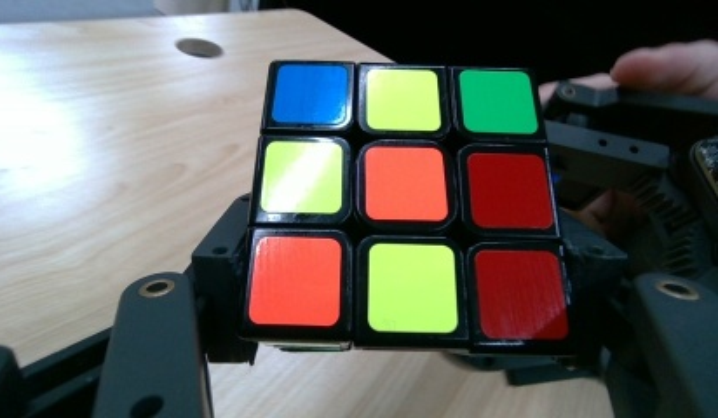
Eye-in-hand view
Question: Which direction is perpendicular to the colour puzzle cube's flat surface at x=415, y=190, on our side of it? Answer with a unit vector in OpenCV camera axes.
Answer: (0.00, -0.35, -0.94)

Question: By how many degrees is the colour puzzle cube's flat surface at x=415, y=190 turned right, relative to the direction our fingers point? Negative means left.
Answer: -2

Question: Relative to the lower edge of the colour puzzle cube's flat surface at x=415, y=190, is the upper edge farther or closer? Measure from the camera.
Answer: farther

